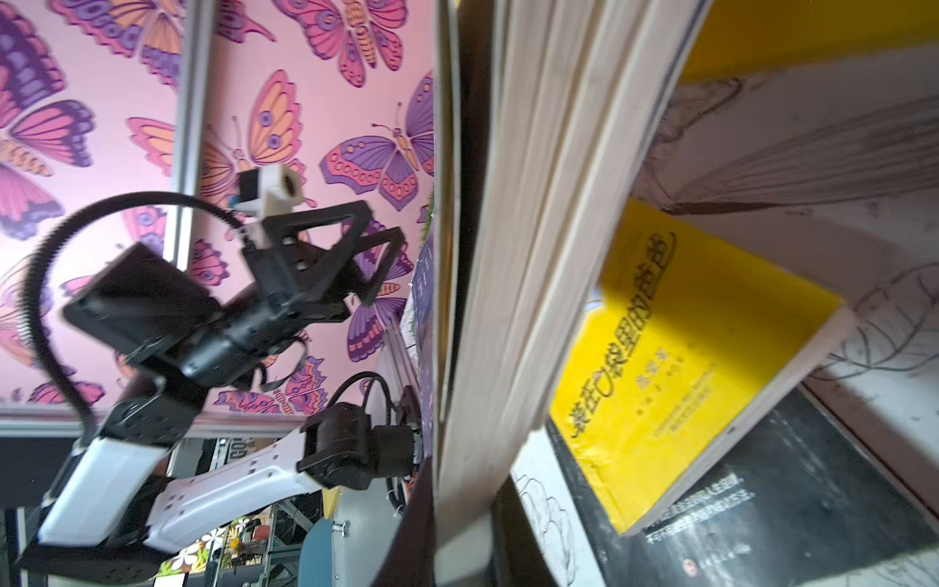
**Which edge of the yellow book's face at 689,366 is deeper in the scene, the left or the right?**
the left edge

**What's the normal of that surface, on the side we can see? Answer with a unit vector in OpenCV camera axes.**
(-0.90, -0.19, -0.40)

